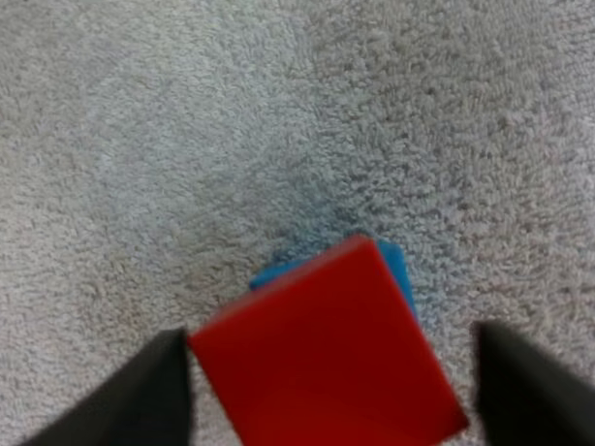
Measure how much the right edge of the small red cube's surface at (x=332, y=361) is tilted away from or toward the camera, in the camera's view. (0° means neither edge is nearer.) 5 deg away
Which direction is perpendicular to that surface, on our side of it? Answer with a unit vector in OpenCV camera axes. (0.03, -0.03, -1.00)
